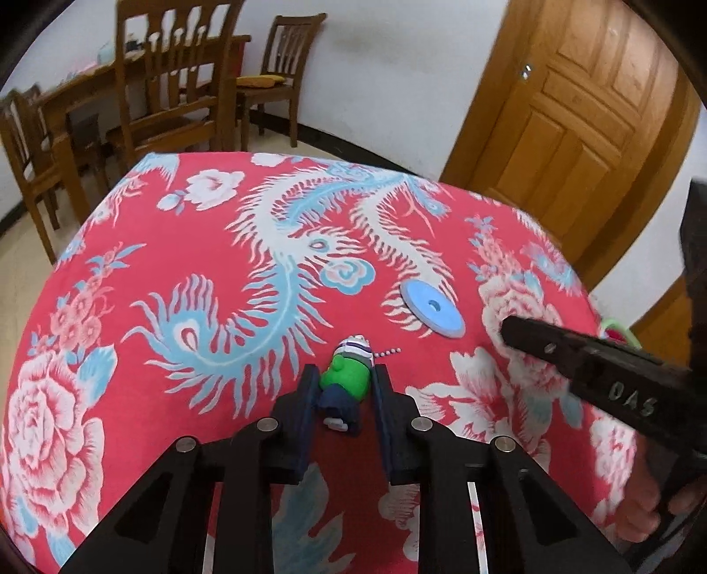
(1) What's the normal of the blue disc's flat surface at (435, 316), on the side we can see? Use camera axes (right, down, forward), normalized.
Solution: [0.22, -0.60, -0.77]
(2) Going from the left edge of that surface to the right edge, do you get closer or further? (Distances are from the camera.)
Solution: Further.
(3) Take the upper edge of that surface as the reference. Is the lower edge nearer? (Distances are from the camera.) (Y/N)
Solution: Y
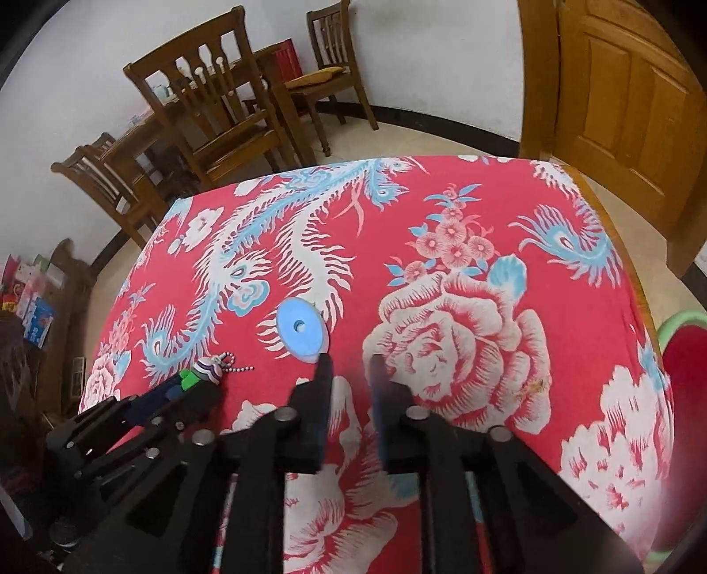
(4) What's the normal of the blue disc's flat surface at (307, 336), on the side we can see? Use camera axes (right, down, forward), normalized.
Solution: [-0.25, -0.55, -0.80]
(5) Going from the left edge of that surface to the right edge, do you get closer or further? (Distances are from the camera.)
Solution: Closer.
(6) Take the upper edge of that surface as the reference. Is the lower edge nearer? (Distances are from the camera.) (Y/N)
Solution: Y
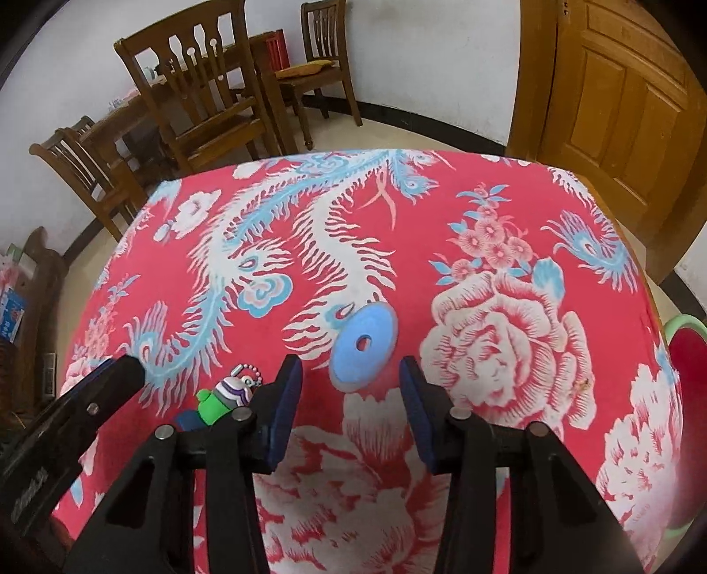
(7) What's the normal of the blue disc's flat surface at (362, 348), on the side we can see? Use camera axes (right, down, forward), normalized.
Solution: [-0.13, -0.55, -0.83]
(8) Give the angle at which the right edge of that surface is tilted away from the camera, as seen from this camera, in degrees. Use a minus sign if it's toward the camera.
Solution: -6
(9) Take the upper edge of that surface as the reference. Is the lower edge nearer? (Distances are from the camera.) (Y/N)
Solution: Y
